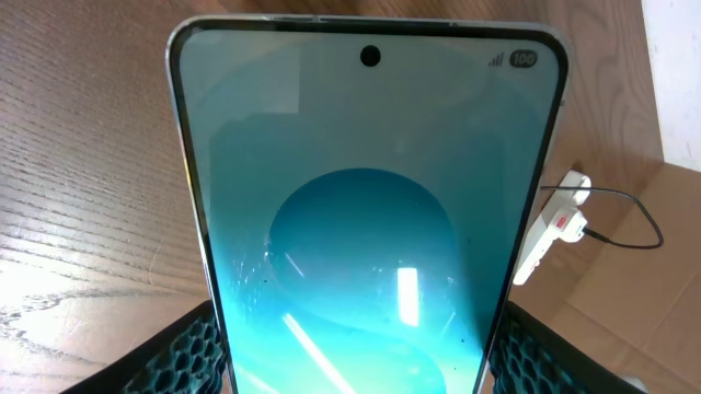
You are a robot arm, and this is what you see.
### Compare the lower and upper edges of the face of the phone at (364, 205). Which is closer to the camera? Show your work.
Normal (right, down, forward): [-0.02, 0.40, -0.92]
Result: The upper edge

